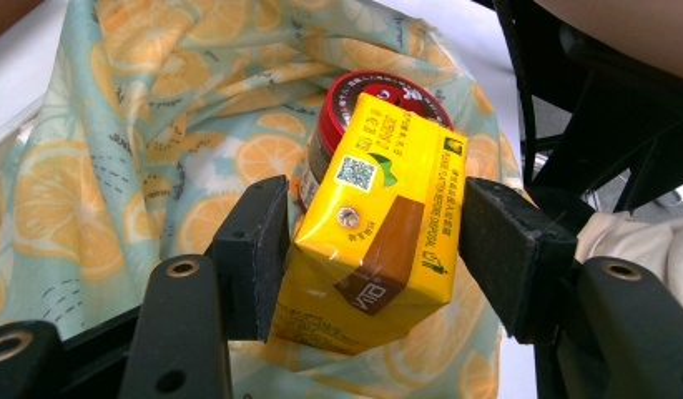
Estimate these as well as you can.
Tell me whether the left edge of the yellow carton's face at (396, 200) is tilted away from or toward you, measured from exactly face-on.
toward
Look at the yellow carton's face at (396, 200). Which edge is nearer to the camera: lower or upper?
the lower edge
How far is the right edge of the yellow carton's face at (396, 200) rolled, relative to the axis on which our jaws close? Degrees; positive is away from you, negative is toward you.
16
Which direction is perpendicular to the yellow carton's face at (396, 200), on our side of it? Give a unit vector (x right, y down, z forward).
[0.29, -0.53, -0.80]
